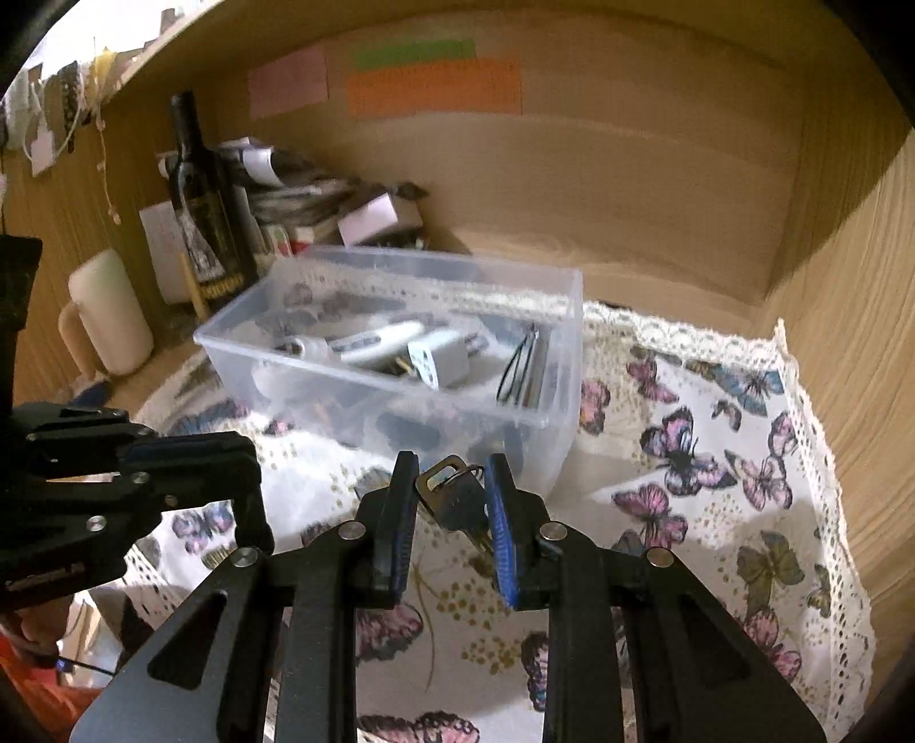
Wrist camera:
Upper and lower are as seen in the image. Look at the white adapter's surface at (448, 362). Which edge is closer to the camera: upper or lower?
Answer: the upper edge
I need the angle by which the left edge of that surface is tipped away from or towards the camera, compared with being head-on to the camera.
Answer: 36° towards the camera
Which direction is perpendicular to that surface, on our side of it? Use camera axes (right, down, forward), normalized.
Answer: [0.57, 0.34, -0.75]
